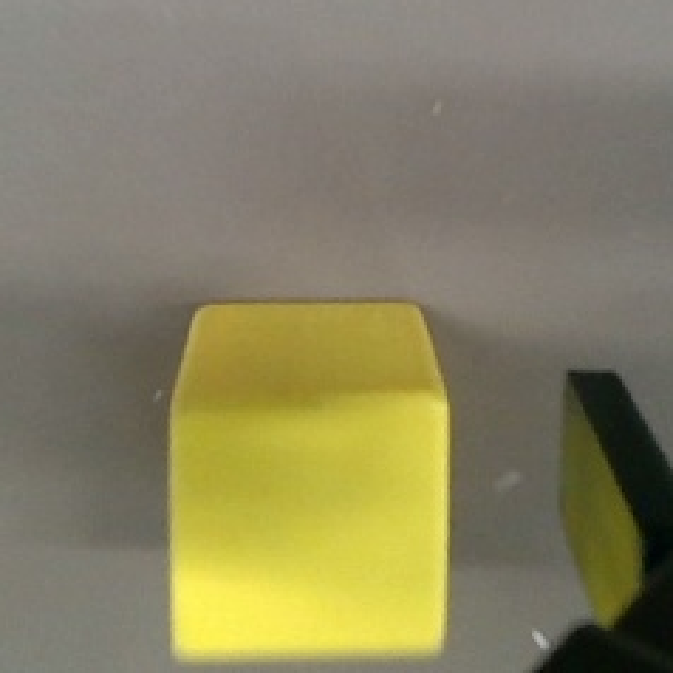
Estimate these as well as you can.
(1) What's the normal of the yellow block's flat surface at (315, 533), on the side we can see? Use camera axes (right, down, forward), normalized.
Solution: (0.02, 0.39, -0.92)
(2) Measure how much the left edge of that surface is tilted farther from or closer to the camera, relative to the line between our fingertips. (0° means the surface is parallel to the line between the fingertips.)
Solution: 0°
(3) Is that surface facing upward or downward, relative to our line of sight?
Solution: down
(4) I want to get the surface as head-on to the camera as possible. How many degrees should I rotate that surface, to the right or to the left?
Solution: 0°
